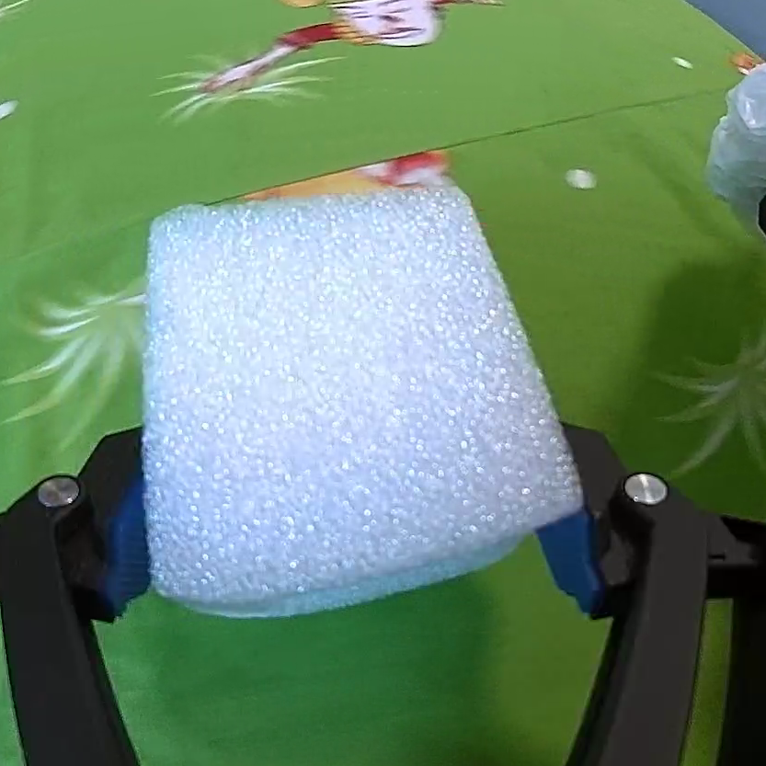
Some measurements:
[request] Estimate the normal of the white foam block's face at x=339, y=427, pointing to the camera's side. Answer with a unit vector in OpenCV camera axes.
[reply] [0.09, -0.36, -0.93]
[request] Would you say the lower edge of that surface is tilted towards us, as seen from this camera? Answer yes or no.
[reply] yes
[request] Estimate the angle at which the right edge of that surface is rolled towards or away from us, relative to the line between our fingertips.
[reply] 2 deg away
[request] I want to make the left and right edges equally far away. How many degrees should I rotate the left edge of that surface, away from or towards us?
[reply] turn it 2 deg away from us
